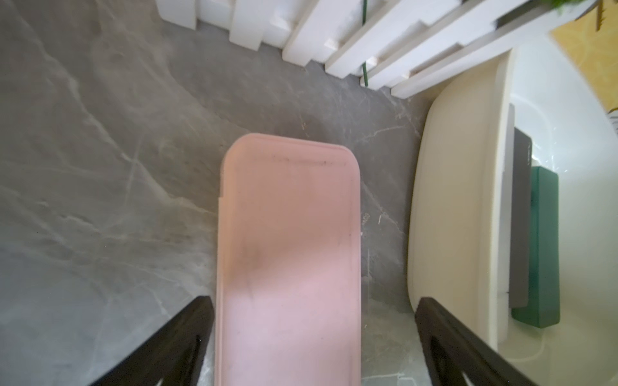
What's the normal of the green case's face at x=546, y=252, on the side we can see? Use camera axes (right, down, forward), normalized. (0.43, -0.03, -0.90)
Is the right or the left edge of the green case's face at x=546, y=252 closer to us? Left
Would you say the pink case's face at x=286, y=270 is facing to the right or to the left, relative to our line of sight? Right
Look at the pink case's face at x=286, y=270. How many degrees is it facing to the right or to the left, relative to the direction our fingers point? 31 degrees right
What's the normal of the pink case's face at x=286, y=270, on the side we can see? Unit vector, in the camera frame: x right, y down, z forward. (0.46, -0.01, -0.89)
